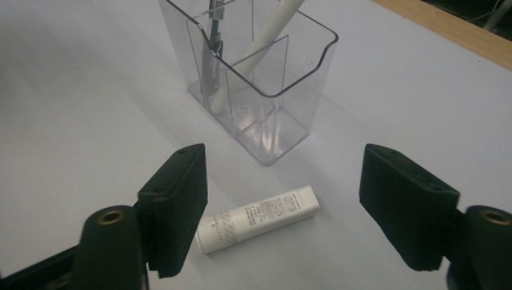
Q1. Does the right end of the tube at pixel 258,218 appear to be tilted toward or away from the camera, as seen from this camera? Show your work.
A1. Ends: right 317,198; left 197,239
Axis, left to right (right, down, forward): [0.94, -0.26, 0.22]
Result: away

